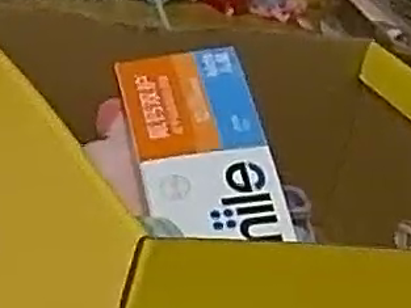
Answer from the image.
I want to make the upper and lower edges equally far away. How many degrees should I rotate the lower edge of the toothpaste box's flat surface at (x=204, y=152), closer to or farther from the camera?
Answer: turn it 39 deg farther from the camera
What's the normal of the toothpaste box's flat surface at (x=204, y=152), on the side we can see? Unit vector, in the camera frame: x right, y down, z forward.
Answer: [0.01, -0.63, -0.78]
